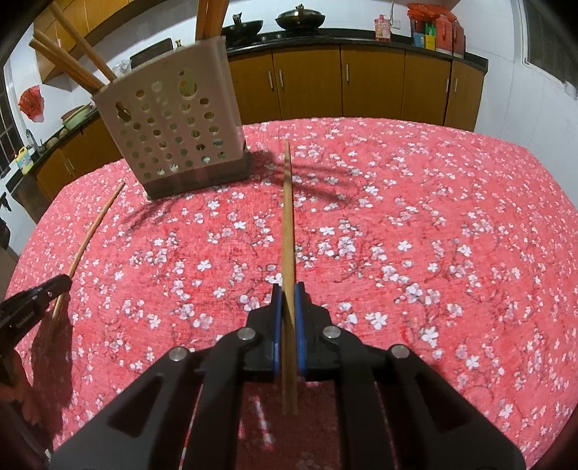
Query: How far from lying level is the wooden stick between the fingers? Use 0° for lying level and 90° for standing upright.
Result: 1 degree
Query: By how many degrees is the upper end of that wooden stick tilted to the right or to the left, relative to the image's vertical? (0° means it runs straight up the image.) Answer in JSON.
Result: {"direction": "left", "degrees": 1}
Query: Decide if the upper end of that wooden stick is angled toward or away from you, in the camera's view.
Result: away
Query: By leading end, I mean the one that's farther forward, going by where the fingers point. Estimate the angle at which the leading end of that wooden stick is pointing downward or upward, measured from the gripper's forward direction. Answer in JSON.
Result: {"direction": "up", "degrees": 35}
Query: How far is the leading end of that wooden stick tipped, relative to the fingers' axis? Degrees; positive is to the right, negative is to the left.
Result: -1
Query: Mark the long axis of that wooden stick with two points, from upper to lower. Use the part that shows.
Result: (x=287, y=140) and (x=290, y=415)
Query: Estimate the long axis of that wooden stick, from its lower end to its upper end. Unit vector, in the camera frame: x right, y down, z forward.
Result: [-0.01, -0.76, 0.65]
